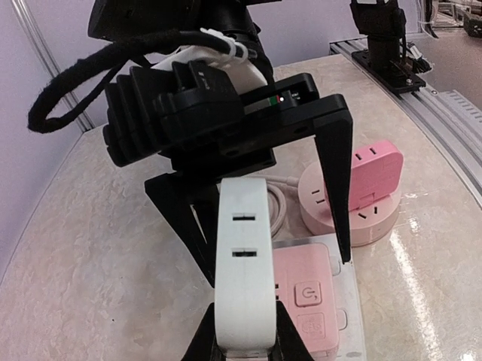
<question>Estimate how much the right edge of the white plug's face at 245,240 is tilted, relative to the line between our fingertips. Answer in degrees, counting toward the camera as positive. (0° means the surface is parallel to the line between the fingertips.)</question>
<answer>1</answer>
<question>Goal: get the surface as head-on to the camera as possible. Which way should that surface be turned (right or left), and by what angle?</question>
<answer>Turn it 2 deg right.</answer>
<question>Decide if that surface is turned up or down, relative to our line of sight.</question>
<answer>Up.</answer>
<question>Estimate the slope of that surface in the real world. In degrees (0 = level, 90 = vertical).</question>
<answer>14 deg.</answer>
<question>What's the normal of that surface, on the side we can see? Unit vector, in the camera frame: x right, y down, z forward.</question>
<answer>x=-0.05, y=-0.70, z=-0.71</answer>
